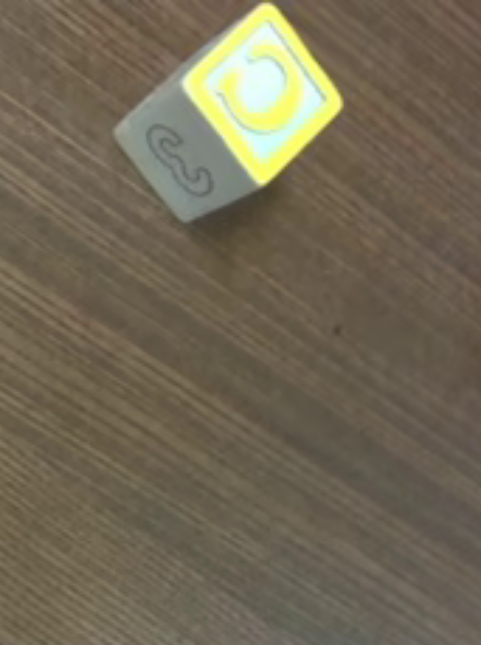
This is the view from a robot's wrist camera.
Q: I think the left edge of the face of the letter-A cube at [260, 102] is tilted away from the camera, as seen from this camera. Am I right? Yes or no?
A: No.
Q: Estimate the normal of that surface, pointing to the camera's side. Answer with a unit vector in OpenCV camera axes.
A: x=0.52, y=-0.14, z=-0.84
